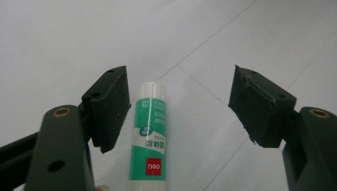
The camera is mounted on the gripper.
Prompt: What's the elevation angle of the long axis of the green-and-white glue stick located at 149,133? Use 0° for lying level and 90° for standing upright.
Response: 0 degrees

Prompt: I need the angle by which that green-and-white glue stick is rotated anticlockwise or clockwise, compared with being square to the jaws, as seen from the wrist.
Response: 0 degrees

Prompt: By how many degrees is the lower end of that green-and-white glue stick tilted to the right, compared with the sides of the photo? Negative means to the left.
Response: -3

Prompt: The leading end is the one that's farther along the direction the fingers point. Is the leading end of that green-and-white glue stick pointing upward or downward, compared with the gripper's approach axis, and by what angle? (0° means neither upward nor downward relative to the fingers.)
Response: 46 degrees up

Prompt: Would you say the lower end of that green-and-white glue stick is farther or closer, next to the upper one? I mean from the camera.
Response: Closer

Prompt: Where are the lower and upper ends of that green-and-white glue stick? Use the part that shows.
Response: 146,190 and 151,82

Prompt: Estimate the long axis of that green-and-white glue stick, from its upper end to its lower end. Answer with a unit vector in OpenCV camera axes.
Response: x=0.00, y=0.89, z=-0.45

